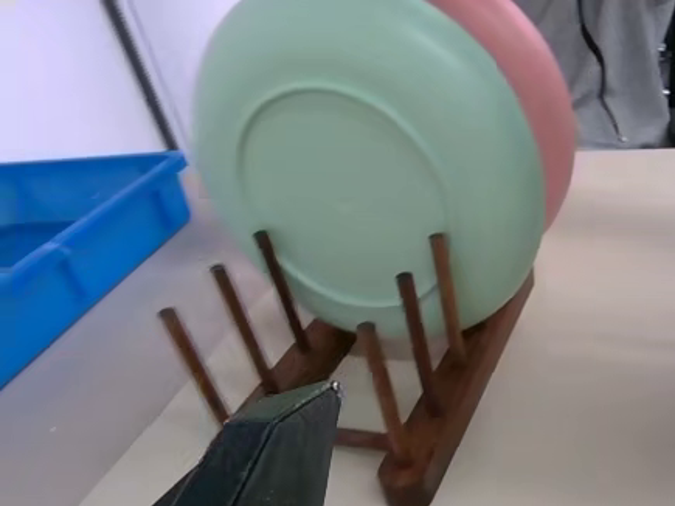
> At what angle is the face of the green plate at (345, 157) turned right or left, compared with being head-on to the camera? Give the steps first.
Normal (right, down, forward): x=-0.44, y=0.50, z=-0.75
Result: Left by 28 degrees.
